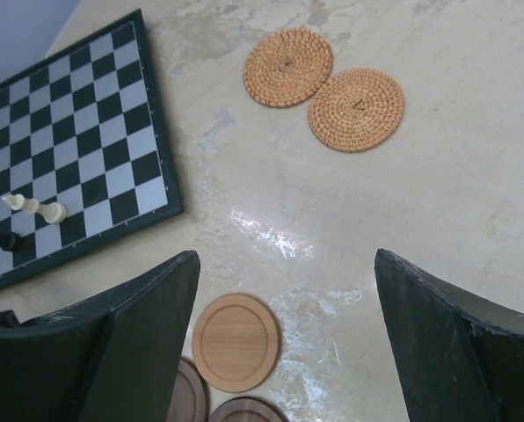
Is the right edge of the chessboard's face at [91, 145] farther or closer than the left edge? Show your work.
Normal (right, down, forward): (-0.33, -0.28, -0.90)
Result: Closer.
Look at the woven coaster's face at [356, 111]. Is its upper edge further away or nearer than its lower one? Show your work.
Normal (right, down, forward): (-0.32, -0.30, -0.90)
Result: Further away.
